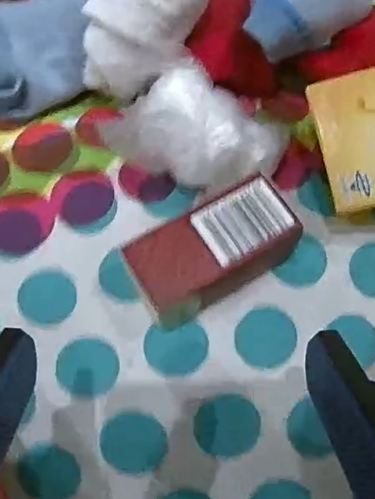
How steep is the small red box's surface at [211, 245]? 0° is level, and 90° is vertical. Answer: 2 degrees
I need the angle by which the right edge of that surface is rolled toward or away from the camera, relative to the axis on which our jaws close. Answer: toward the camera by 2 degrees
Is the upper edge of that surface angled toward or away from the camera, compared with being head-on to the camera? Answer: away from the camera
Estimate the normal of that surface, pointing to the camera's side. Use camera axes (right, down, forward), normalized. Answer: (0.01, -0.35, -0.93)
